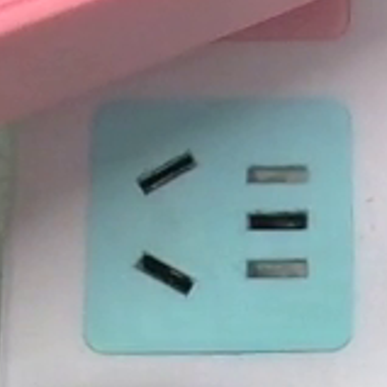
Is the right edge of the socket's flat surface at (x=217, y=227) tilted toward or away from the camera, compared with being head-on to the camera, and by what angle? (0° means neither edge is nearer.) toward by 7°
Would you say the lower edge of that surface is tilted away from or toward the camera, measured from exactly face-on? toward
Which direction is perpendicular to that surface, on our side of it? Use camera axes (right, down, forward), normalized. x=-0.13, y=-0.32, z=-0.94
